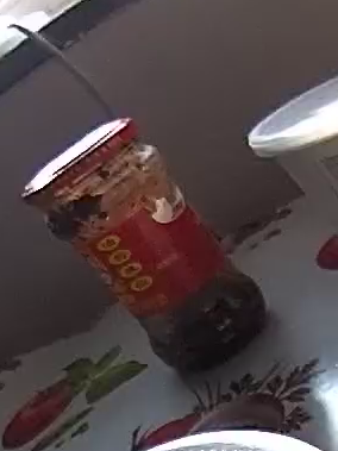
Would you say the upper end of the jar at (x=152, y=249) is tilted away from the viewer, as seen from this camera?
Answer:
no
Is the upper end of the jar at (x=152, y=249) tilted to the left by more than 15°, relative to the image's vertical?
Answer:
yes
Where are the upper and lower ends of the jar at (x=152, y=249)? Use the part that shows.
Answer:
(x=71, y=145) and (x=230, y=356)
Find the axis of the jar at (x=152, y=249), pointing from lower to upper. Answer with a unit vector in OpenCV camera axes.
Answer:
(-0.55, -0.80, -0.23)
